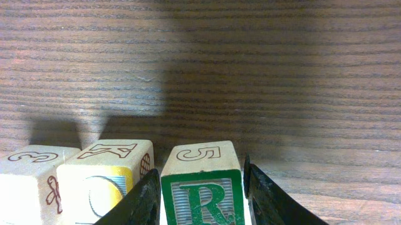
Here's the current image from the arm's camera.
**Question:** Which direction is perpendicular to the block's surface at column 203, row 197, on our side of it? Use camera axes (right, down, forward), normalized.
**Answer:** x=0.00, y=0.14, z=-0.99

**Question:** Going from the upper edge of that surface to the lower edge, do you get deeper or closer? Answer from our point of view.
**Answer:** deeper

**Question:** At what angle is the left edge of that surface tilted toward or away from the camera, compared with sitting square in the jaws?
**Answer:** 0 degrees

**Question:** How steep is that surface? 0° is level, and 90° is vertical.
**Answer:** 4 degrees

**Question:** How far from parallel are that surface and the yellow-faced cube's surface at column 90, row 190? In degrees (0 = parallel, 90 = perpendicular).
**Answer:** 2 degrees

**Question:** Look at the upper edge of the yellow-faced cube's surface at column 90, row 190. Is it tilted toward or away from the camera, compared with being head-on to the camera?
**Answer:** toward

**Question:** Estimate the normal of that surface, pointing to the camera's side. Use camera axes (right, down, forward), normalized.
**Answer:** x=-0.03, y=0.17, z=-0.99

